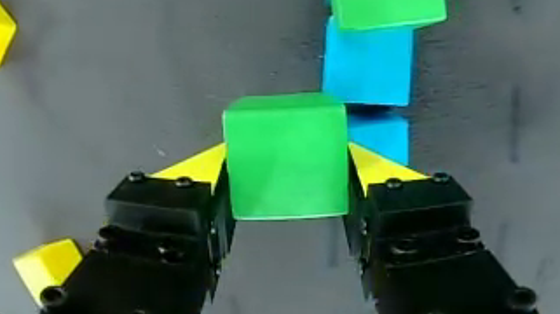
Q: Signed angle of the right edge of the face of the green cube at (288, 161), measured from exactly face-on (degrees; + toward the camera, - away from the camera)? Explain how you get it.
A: Normal (right, down, forward): (-0.06, 0.35, -0.94)
Result: 3
